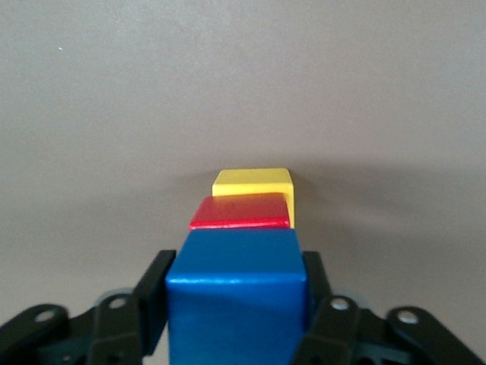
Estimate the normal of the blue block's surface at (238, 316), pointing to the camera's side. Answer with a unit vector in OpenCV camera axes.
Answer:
[-0.06, 0.21, -0.98]
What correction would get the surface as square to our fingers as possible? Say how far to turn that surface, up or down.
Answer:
turn it down by 2 degrees
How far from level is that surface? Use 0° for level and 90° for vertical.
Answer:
2 degrees
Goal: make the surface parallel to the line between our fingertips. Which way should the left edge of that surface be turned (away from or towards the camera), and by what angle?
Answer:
0 degrees
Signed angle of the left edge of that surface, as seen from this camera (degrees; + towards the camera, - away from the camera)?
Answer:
-4
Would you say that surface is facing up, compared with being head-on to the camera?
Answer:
nope
